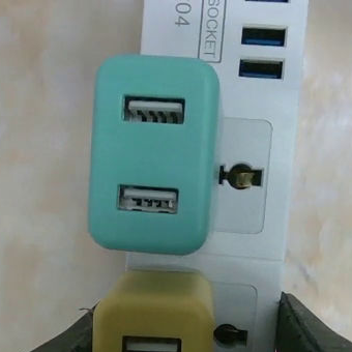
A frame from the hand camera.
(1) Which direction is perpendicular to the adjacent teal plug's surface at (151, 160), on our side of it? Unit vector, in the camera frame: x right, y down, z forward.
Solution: [-0.10, -0.06, -0.99]
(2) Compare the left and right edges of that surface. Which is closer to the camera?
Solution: the right edge
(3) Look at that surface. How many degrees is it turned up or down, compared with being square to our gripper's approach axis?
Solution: 44° up
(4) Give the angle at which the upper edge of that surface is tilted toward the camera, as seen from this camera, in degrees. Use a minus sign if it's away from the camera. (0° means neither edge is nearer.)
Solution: -5
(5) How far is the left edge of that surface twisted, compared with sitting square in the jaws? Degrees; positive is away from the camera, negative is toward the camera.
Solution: 3
